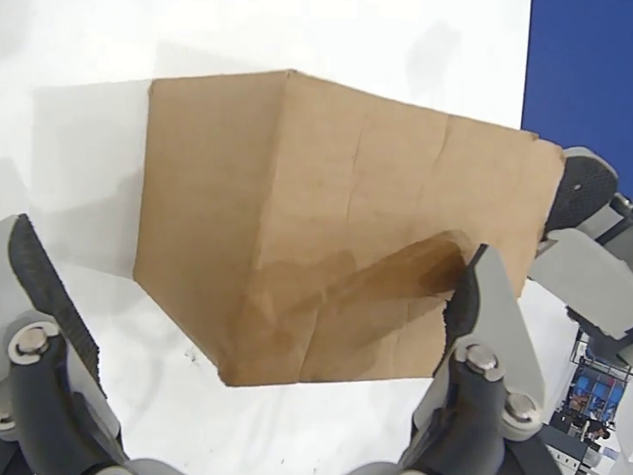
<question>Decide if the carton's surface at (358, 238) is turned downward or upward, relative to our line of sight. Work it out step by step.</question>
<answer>Normal (right, down, forward): (0.50, 0.30, -0.82)
Result: Down.</answer>
